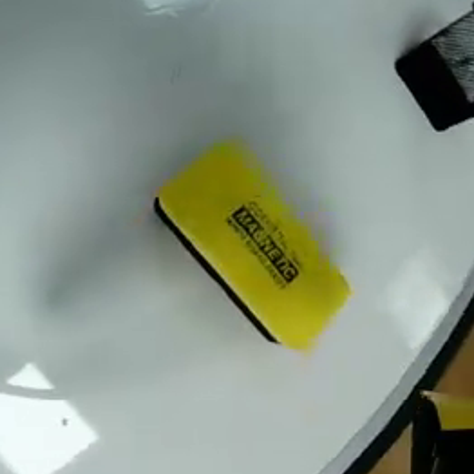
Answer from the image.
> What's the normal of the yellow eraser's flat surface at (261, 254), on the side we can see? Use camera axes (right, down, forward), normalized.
x=0.30, y=-0.12, z=-0.94
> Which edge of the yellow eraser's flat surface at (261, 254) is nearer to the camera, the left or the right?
Left
